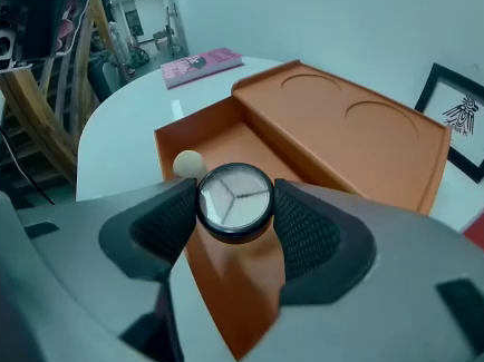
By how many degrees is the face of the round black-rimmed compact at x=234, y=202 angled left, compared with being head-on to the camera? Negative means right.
4
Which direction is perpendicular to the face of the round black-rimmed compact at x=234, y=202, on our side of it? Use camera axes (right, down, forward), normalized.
(-0.03, -0.20, -0.98)
